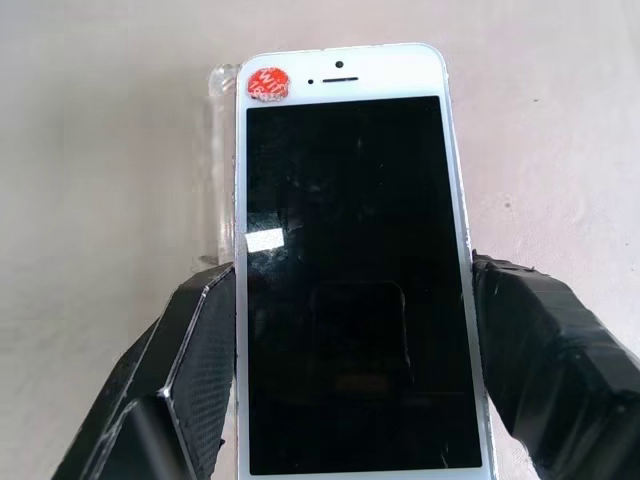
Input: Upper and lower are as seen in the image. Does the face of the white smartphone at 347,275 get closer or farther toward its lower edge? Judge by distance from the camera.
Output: Closer
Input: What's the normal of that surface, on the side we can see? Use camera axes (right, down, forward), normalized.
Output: [-0.05, -0.28, -0.96]
